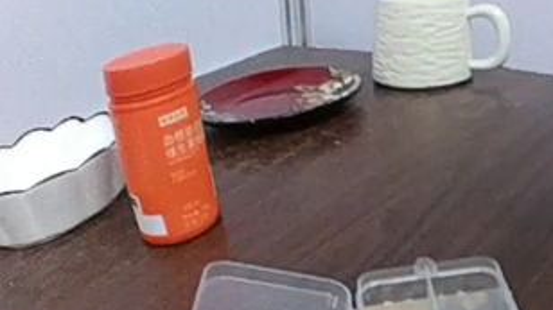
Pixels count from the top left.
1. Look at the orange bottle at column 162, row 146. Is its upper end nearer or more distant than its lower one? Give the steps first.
Ends: upper column 145, row 49; lower column 185, row 241
Axis, lower to upper (right, down, forward): (-0.15, -0.92, -0.35)
Result: Nearer.
